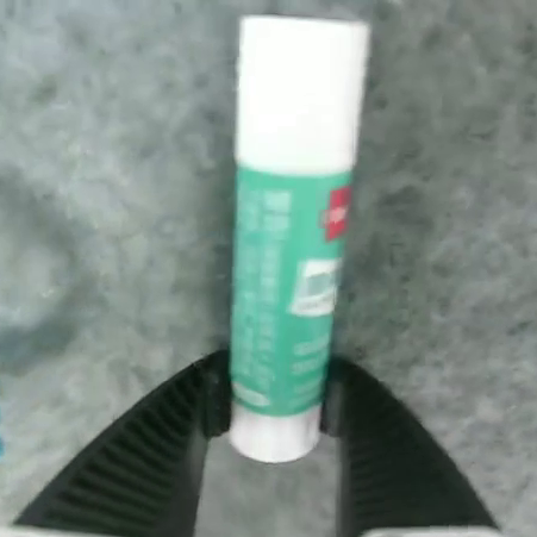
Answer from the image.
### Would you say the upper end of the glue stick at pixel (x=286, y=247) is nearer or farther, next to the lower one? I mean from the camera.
nearer

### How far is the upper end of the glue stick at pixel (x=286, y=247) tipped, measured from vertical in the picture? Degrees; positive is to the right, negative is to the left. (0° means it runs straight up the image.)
3

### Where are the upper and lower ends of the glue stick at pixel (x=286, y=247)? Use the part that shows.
(x=297, y=17) and (x=276, y=462)

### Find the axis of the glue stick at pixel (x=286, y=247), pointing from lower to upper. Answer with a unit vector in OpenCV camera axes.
[0.03, -0.89, -0.46]

